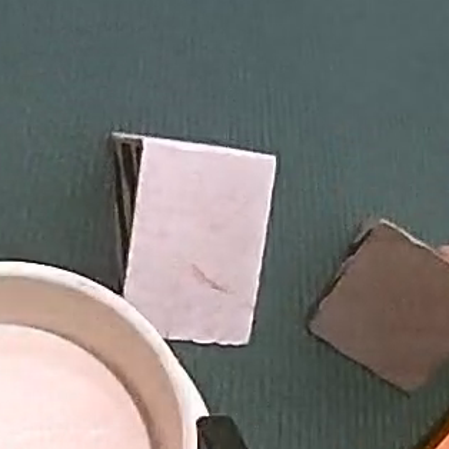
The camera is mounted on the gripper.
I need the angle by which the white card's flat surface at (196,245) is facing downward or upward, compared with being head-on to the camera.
9 degrees down

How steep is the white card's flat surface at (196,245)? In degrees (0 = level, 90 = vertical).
46 degrees

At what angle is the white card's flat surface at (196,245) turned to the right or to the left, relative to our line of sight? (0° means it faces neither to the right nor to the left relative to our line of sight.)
15 degrees right

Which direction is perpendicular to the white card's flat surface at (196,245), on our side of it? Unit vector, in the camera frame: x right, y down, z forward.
x=0.29, y=0.13, z=-0.95

